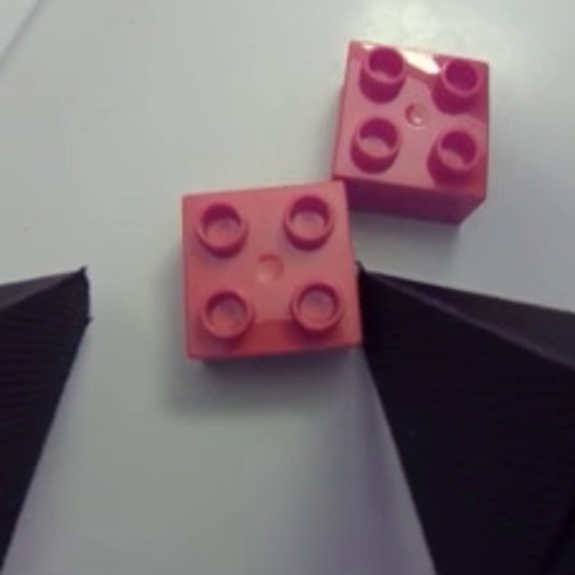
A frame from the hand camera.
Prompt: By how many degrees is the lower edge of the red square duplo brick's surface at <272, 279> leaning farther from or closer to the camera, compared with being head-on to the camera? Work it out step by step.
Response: Normal (right, down, forward): [0.03, -0.13, -0.99]
Result: Closer to the camera by 8°

